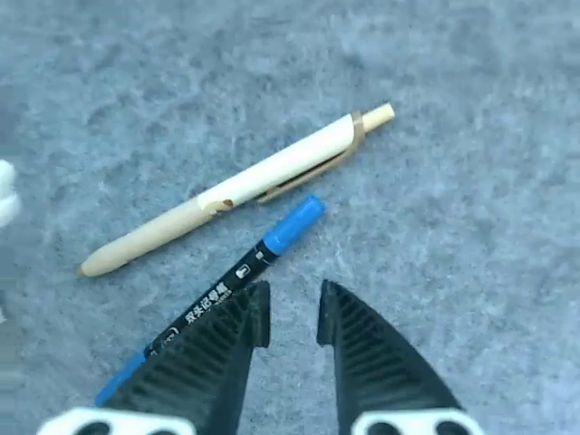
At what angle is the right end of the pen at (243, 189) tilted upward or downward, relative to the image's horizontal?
Up by 27 deg
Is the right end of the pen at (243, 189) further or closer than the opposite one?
Closer
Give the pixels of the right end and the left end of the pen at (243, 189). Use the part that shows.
(393, 111) and (80, 272)
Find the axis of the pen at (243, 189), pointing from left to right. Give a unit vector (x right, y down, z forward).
x=0.87, y=-0.42, z=-0.26
